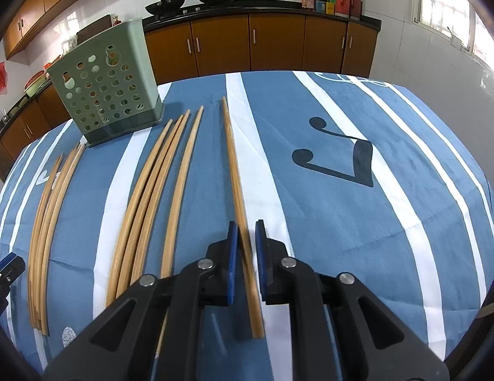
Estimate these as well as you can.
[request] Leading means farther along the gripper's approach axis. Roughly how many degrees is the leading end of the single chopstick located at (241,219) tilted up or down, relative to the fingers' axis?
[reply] Up by 37 deg.
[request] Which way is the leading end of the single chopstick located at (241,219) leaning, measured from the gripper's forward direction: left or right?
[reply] Left.
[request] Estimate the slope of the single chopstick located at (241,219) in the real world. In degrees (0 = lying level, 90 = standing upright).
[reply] 0 deg.
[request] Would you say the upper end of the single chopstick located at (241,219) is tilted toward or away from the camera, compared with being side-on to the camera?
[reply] Away.
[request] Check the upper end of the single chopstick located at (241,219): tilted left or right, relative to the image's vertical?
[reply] Left.
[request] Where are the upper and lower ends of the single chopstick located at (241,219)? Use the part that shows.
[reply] (224,97) and (260,338)
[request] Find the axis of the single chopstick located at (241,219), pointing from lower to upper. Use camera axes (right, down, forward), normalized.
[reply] (-0.14, -0.81, 0.57)
